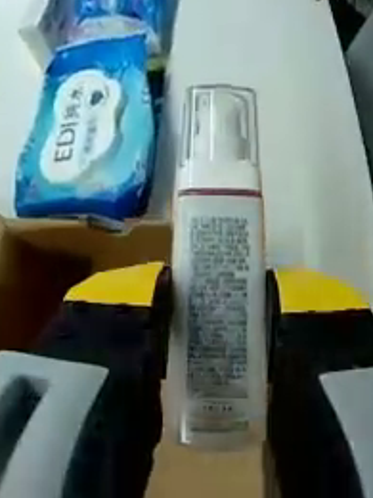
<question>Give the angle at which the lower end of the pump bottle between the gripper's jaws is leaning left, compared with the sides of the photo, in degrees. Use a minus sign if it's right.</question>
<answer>0</answer>
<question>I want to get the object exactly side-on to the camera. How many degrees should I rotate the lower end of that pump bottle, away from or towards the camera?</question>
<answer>turn it 11 degrees away from the camera</answer>
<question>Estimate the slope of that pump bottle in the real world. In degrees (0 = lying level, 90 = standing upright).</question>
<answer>3 degrees</answer>
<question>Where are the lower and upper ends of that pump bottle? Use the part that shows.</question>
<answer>218,449 and 218,85</answer>
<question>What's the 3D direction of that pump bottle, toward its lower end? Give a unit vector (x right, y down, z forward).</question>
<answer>(-0.03, 0.98, -0.20)</answer>
